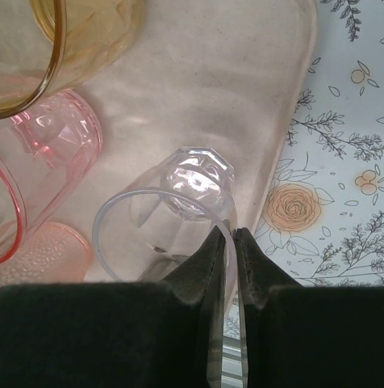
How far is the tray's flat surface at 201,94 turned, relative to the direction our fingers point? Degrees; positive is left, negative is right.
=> 8
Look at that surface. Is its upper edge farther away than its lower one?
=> nope
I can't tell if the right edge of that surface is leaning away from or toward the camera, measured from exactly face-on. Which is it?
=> toward
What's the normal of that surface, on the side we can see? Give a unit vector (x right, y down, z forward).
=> [-0.26, 0.46, -0.85]
